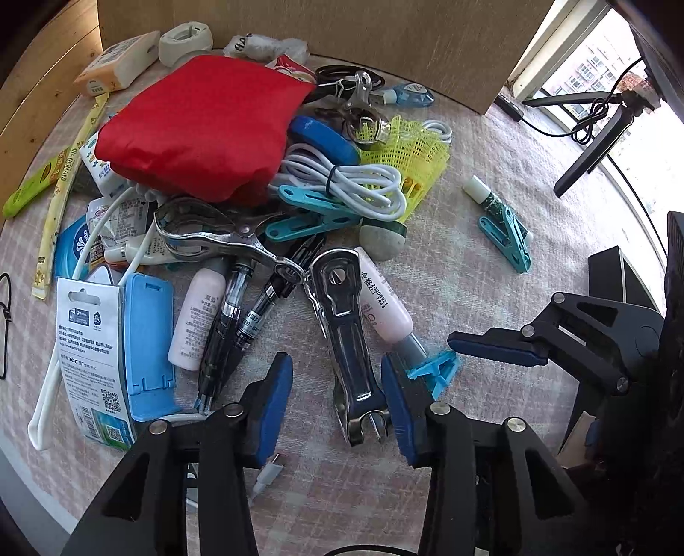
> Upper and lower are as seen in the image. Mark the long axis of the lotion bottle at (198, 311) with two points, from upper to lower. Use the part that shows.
(220, 256) and (180, 367)
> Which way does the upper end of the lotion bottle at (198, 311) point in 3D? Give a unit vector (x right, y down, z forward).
x=0.27, y=-0.90, z=0.34
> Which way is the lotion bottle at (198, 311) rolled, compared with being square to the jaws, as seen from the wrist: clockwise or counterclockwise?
clockwise
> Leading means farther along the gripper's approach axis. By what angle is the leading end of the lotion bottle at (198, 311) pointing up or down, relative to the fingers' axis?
up by 57°
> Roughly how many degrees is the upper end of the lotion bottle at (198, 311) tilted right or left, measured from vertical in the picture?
right by 20°
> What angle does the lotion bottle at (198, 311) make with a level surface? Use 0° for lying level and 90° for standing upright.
5°
